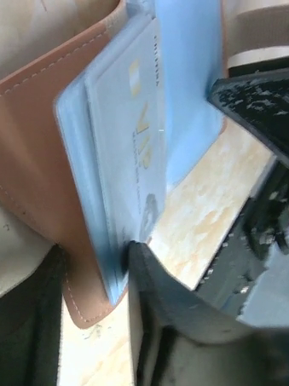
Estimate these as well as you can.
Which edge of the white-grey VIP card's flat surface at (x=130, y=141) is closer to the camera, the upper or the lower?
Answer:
the upper edge
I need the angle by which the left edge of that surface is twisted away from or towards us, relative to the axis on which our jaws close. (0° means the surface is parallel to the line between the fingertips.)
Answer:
61 degrees towards us
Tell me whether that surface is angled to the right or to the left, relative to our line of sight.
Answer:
to the right
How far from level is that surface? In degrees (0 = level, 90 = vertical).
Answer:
15 degrees
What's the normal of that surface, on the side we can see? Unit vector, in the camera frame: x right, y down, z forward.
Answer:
x=0.92, y=0.20, z=-0.35
